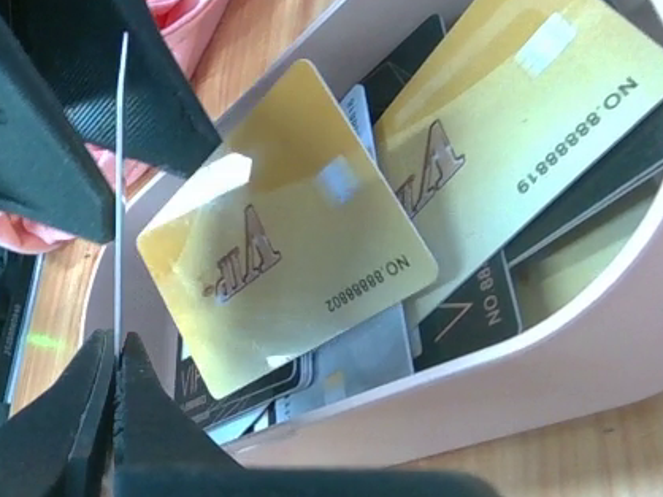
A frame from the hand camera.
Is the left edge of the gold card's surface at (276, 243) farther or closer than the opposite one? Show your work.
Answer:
Normal (right, down, forward): x=-0.56, y=0.12, z=-0.82
Result: Farther.
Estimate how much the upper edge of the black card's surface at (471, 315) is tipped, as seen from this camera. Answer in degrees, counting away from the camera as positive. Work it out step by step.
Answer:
Normal (right, down, forward): x=-0.73, y=-0.27, z=-0.62
Result: 16
